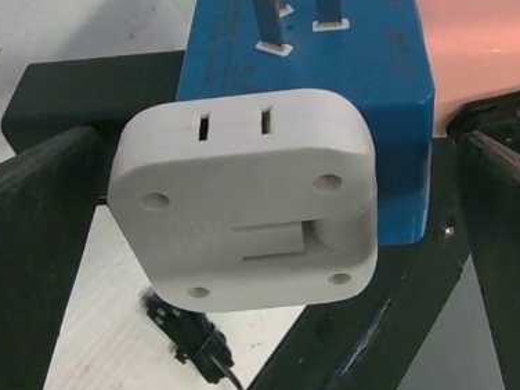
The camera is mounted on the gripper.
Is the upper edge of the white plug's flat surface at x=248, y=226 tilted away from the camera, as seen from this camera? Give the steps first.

Normal (right, down, forward): x=0.04, y=0.79, z=-0.61
Result: Nope.

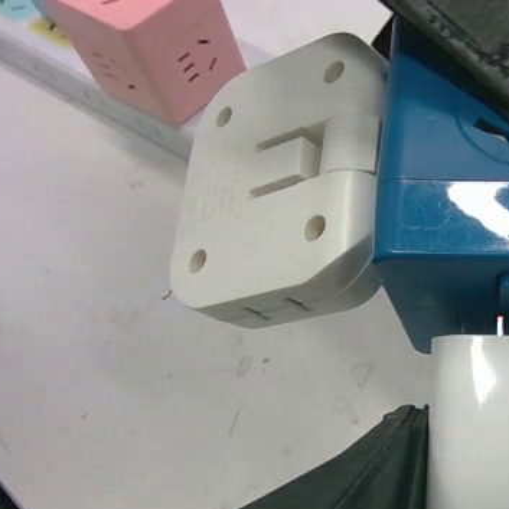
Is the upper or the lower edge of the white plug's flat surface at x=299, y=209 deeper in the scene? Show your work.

Normal (right, down, forward): x=-0.72, y=-0.37, z=-0.58
Result: The upper edge.

